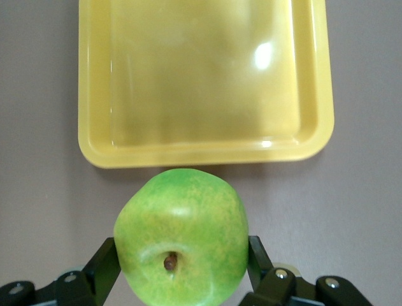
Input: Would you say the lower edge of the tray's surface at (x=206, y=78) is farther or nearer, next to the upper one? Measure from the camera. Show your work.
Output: Normal (right, down, forward): [-0.17, -0.09, -0.98]
Result: nearer
